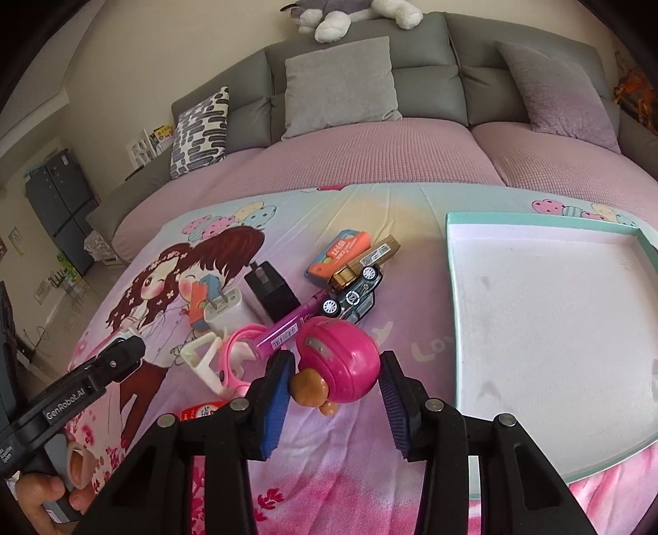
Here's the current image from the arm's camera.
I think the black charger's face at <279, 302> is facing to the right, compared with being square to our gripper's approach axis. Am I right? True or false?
true
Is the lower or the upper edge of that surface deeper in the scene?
the lower edge
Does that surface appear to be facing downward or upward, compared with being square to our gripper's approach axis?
downward
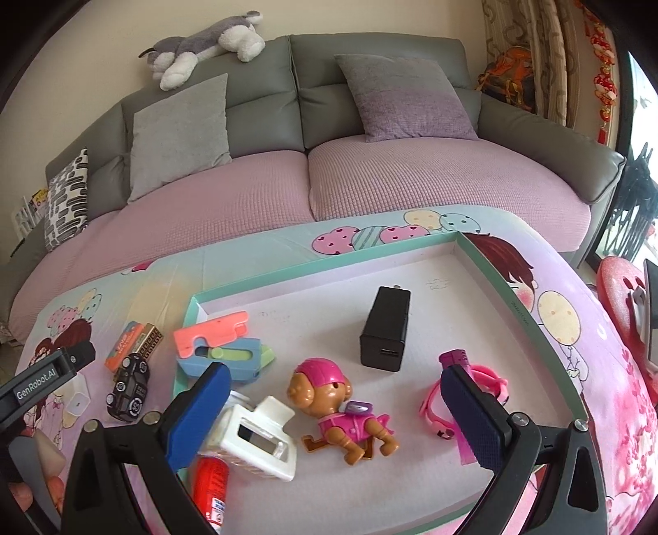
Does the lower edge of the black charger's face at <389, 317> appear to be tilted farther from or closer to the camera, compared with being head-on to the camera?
closer to the camera
